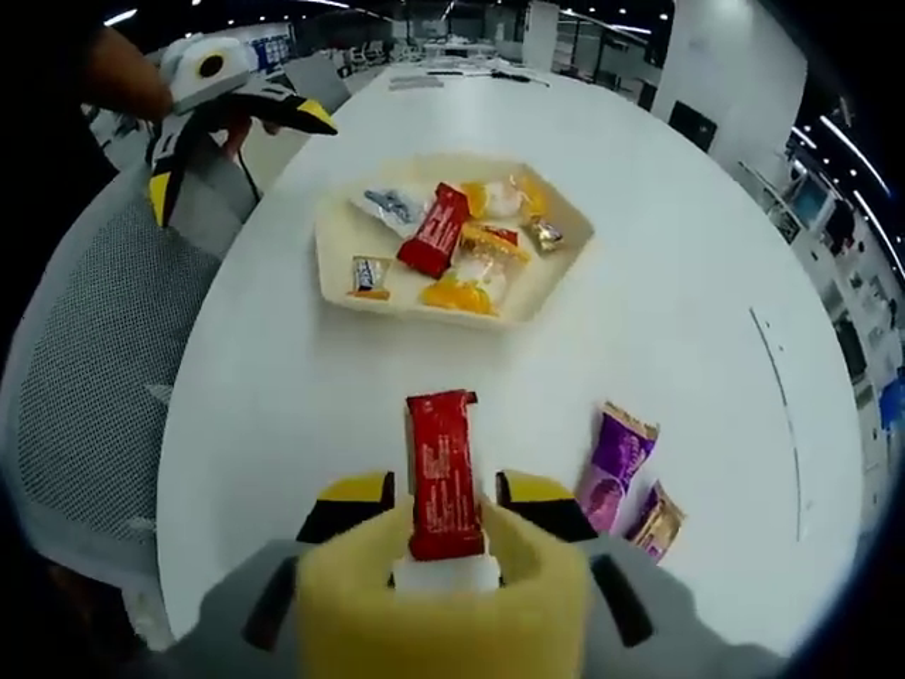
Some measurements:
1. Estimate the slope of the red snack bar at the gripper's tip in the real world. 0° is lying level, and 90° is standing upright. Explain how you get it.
Ends: lower <448, 559>; upper <439, 391>
Axis, upper to lower (right, down, forward): x=0.06, y=0.89, z=-0.45
Up: x=0.03, y=-0.51, z=-0.86
Result: 4°
